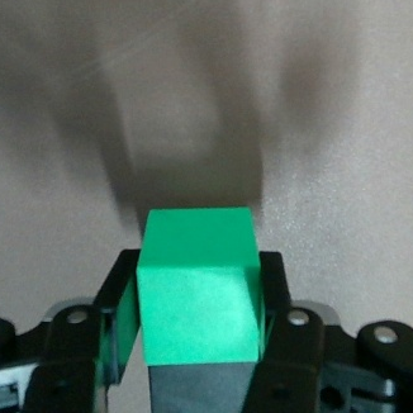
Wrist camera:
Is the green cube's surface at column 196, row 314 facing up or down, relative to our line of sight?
down

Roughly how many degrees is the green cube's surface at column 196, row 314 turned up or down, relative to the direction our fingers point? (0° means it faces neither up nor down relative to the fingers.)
7° down

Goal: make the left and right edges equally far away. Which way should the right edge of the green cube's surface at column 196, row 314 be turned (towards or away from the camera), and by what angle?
turn it 3° away from the camera

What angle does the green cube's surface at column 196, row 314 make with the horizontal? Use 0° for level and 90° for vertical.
9°

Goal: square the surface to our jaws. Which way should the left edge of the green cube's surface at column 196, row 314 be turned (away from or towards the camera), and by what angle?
turn it 1° away from the camera

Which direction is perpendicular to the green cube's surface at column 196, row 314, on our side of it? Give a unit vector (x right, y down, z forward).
x=-0.03, y=0.38, z=-0.93

